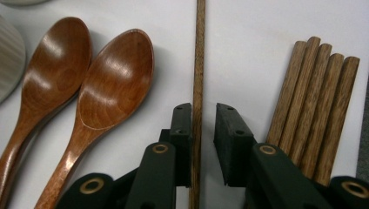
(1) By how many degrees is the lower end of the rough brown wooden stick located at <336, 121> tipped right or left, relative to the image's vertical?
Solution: left by 15°
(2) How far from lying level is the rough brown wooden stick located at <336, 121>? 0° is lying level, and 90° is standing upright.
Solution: 3°
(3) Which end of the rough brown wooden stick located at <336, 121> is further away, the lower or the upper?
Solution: upper
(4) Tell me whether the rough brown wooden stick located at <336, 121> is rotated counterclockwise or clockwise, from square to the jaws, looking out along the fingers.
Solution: clockwise
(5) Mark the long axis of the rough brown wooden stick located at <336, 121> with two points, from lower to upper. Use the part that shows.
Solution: <320, 183> and <353, 57>
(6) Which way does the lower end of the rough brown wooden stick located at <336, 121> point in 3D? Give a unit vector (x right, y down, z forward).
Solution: x=-0.44, y=0.87, z=-0.25
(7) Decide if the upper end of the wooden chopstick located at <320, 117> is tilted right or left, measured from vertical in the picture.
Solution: right
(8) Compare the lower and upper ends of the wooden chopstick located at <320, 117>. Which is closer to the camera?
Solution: lower
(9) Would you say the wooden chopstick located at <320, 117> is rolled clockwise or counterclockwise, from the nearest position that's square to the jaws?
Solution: clockwise
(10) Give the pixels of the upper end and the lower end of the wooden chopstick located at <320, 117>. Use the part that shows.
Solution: <337, 54> and <304, 176>
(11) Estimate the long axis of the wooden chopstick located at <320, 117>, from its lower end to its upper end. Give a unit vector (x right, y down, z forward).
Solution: x=0.41, y=-0.88, z=0.23
